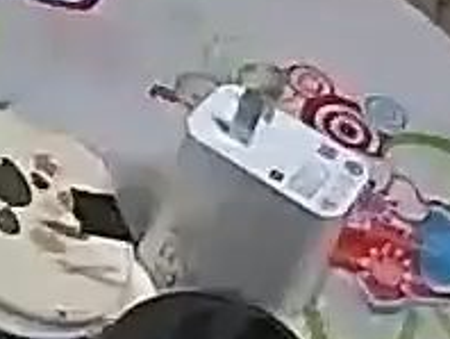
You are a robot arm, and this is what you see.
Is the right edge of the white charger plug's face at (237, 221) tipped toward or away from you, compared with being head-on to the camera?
Toward.

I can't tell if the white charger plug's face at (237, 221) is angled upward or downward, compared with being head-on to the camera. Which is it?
Down.

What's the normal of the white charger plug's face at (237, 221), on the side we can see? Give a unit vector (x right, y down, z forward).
x=-0.42, y=0.47, z=-0.78

